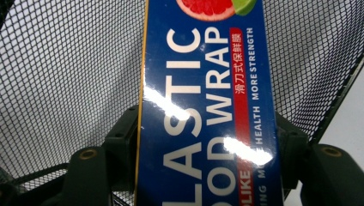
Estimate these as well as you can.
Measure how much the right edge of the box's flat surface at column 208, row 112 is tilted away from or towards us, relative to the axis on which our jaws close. 3 degrees towards
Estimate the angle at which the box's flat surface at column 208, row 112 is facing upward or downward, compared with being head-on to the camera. 12 degrees up
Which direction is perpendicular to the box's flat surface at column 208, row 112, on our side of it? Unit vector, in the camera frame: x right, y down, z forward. (-0.05, -0.25, -0.97)
